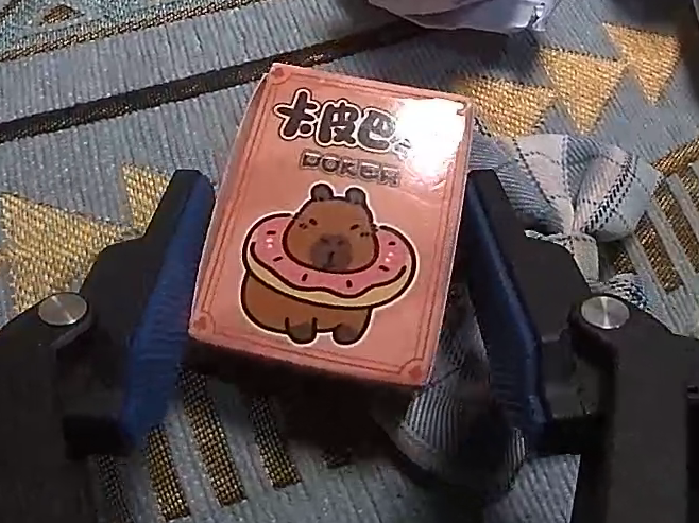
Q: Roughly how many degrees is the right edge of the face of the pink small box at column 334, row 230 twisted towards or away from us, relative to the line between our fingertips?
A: towards by 2 deg
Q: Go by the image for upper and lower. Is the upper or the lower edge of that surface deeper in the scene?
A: upper
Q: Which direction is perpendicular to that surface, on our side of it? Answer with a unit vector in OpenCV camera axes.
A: (0.01, -0.30, -0.96)
